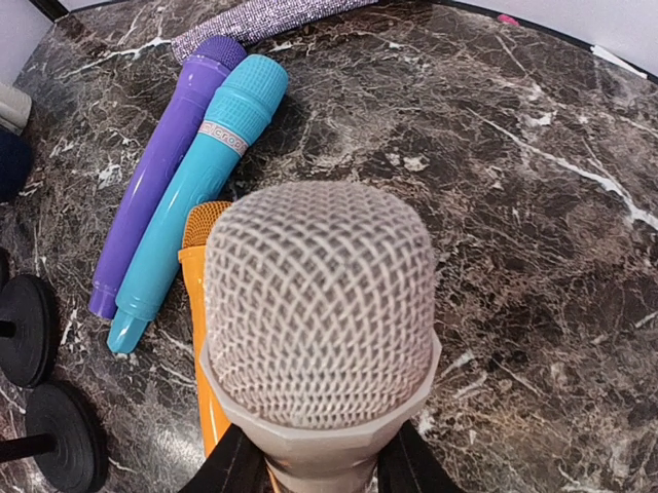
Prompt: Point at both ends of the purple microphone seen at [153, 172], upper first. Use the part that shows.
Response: [230, 38] and [97, 315]

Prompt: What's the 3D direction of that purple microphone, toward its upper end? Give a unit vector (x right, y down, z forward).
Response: x=0.40, y=-0.91, z=0.07

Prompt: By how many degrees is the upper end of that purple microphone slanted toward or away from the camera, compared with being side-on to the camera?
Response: 4 degrees away

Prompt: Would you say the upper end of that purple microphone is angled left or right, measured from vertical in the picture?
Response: Right

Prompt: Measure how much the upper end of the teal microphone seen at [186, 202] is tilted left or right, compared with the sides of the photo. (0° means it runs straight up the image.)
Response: 28 degrees right

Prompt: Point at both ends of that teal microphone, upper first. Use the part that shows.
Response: [273, 60] and [117, 353]

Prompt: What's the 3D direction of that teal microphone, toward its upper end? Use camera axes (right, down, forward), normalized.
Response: x=0.47, y=-0.88, z=0.04

